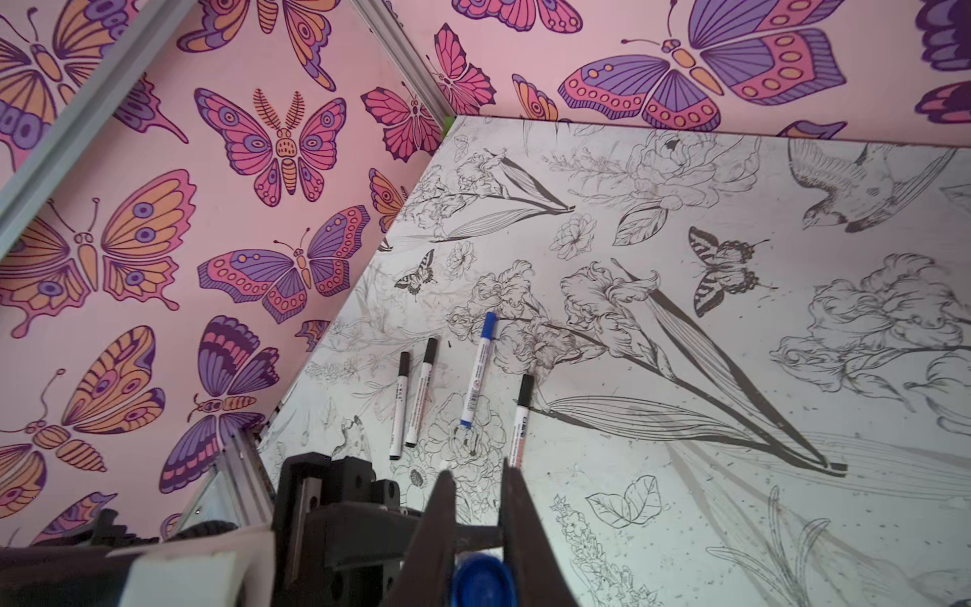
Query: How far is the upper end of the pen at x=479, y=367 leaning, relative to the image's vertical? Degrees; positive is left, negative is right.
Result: -14
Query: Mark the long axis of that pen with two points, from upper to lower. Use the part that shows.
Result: x=492, y=312 and x=465, y=426
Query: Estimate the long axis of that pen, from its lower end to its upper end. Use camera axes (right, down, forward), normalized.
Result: (0.25, -0.92, 0.30)
